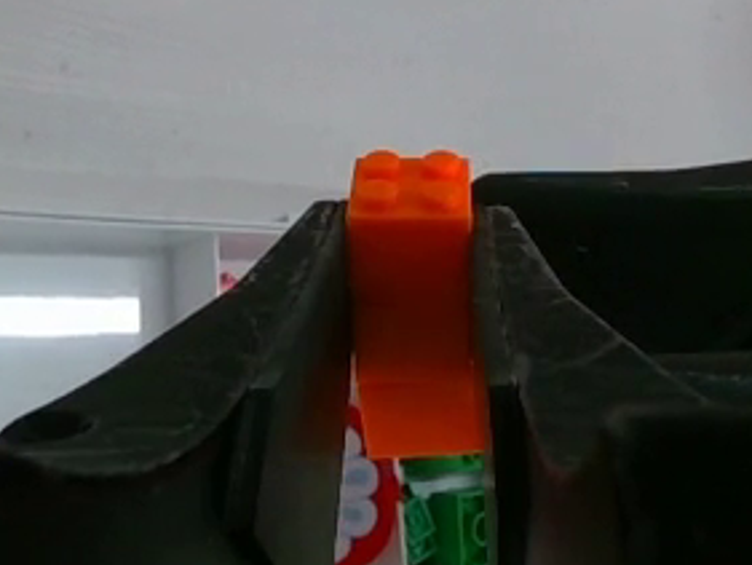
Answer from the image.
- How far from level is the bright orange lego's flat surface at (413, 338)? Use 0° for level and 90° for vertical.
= 60 degrees.
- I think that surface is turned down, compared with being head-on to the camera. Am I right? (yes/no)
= Yes.
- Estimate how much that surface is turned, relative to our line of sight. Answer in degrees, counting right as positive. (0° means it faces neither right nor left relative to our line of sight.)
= -1
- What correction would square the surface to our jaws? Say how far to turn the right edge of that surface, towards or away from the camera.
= 0 degrees.
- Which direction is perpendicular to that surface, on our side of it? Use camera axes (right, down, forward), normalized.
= (-0.05, 0.55, -0.84)
